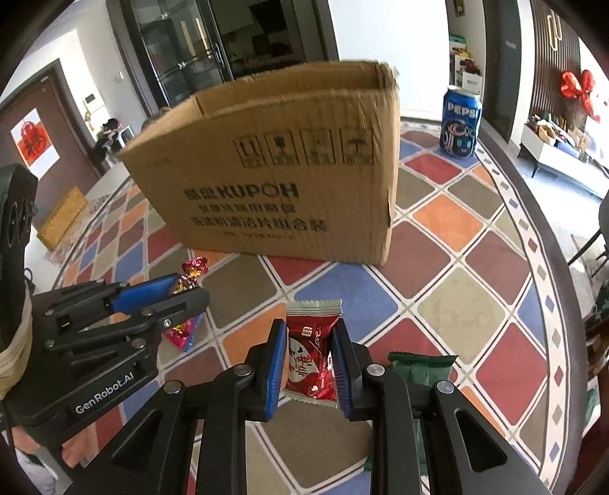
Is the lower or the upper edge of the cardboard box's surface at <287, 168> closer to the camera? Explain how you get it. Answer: Normal (right, down, forward): x=-0.24, y=0.80, z=-0.56
Result: the upper edge
